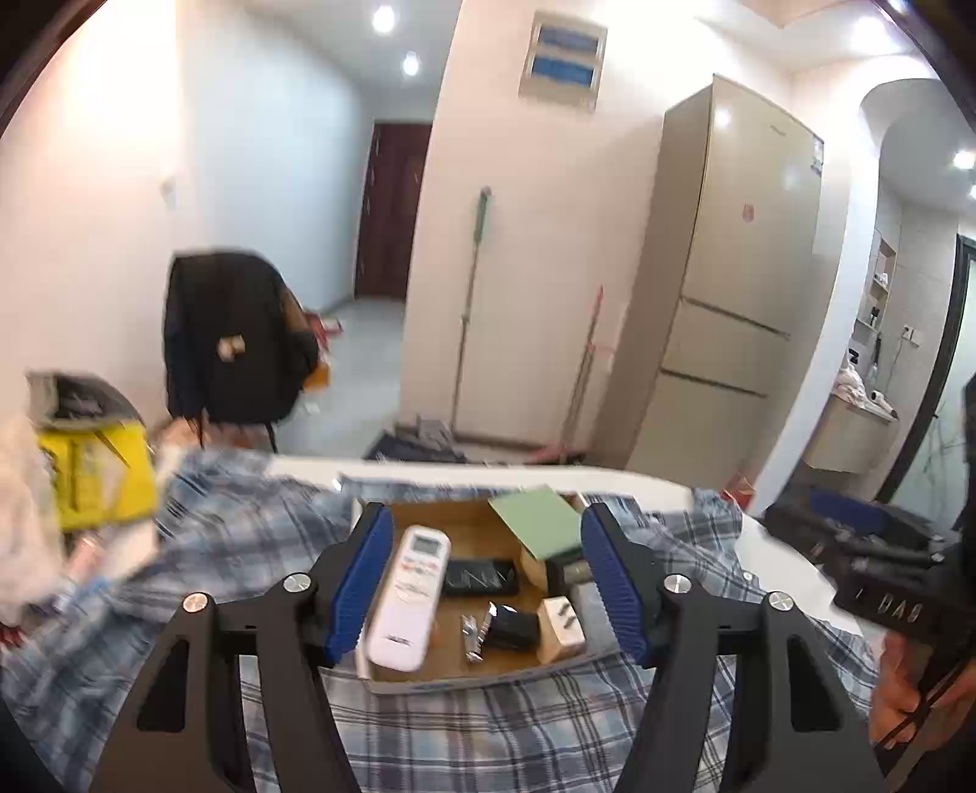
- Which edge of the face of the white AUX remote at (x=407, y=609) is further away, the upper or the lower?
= upper
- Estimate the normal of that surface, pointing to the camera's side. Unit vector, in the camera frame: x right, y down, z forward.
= [0.21, -0.89, -0.41]
